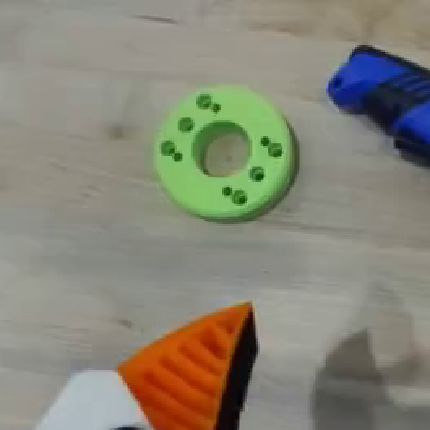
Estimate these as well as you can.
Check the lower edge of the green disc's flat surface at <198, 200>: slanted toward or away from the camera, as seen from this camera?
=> Toward
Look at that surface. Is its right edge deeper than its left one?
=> No
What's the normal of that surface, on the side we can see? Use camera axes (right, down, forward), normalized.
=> (-0.30, -0.24, -0.92)
